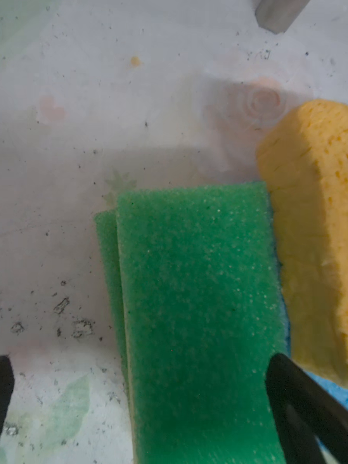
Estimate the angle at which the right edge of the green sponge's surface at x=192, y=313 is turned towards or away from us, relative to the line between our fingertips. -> 2° away.
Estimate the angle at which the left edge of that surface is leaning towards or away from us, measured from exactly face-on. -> 13° towards.
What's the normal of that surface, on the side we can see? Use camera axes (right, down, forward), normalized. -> x=0.17, y=-0.09, z=-0.98
